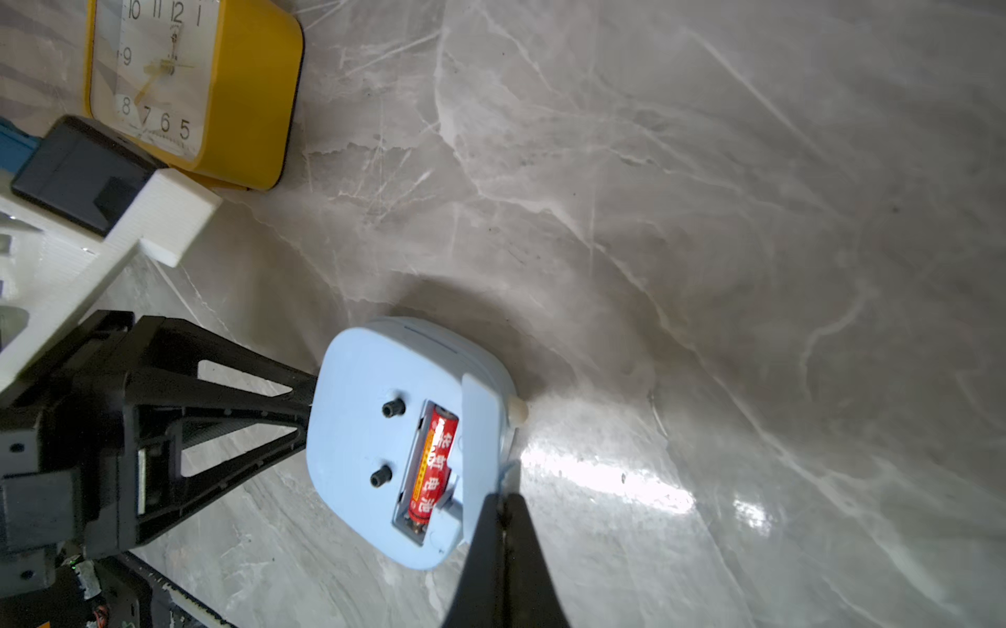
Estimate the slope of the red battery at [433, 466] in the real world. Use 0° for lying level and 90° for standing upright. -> 3°
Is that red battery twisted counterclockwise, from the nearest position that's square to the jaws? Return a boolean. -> False
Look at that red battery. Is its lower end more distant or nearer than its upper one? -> More distant
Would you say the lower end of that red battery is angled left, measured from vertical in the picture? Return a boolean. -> True
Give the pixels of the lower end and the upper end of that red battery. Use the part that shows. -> [416, 532] and [447, 408]
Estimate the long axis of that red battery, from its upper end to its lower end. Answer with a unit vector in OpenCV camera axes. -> x=-0.27, y=0.96, z=0.13
